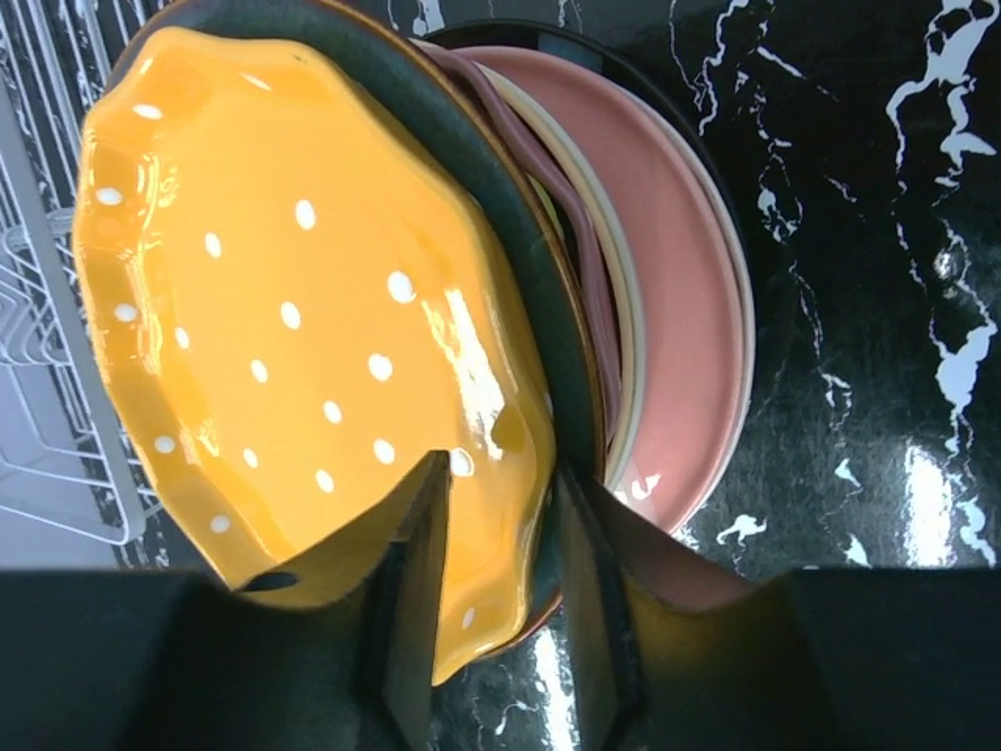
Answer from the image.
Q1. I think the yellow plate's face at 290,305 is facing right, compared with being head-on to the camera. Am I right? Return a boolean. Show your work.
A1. Normal (right, down, forward): (-0.57, 0.37, -0.74)
Result: False

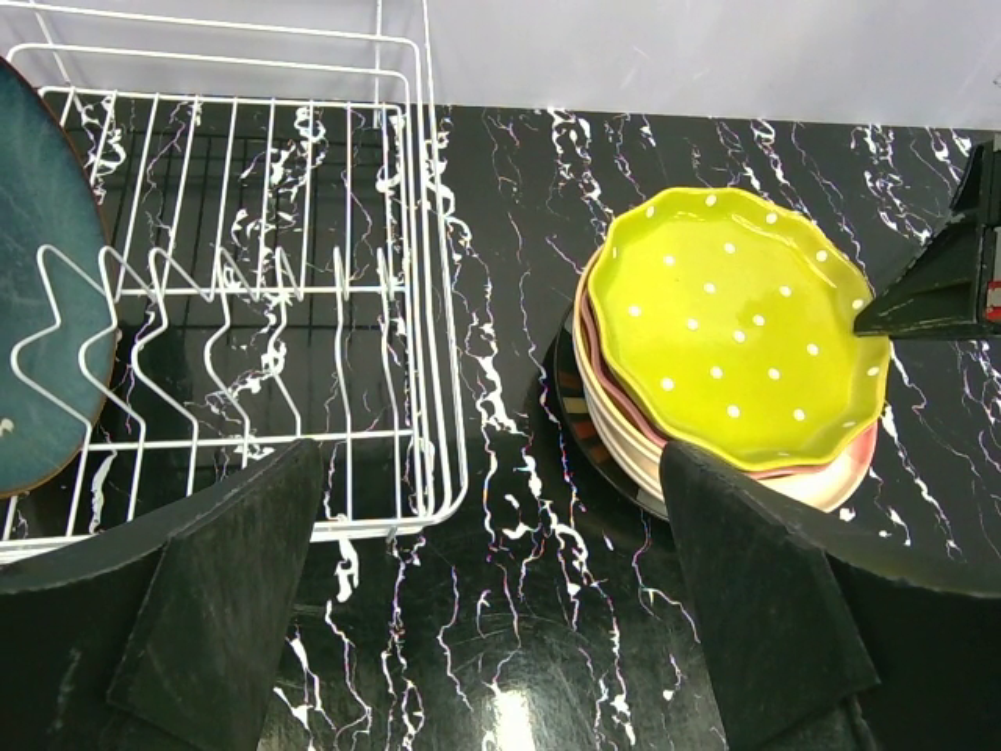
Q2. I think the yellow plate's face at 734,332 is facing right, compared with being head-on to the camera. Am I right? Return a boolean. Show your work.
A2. Normal (right, down, forward): (0.14, -0.36, -0.92)
Result: True

